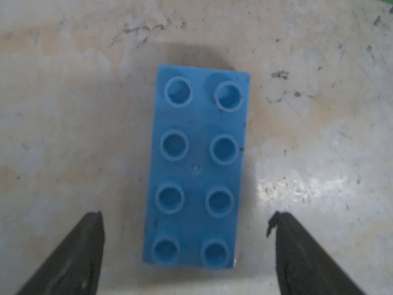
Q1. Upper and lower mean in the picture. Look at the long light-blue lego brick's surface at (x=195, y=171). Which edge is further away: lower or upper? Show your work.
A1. Normal (right, down, forward): (0.06, 0.29, -0.95)
Result: The lower edge

